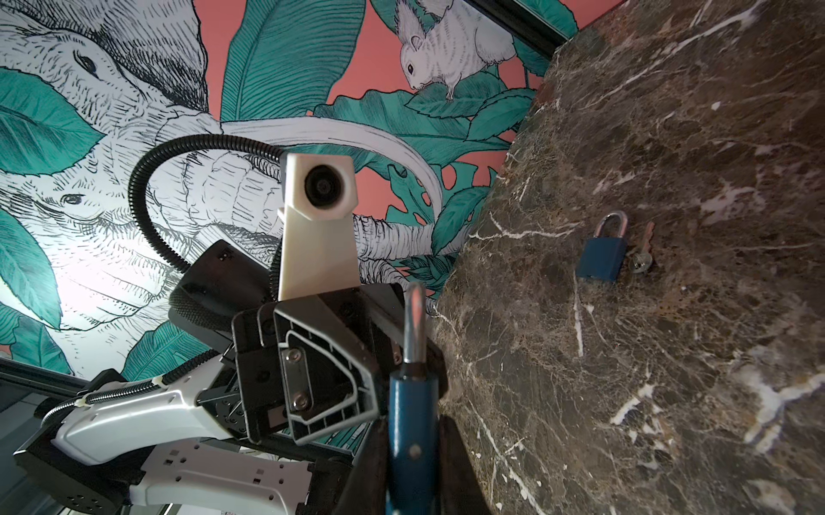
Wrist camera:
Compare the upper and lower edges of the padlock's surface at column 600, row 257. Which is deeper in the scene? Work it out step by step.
Normal (right, down, forward): (-0.90, -0.34, -0.26)
Result: Upper.
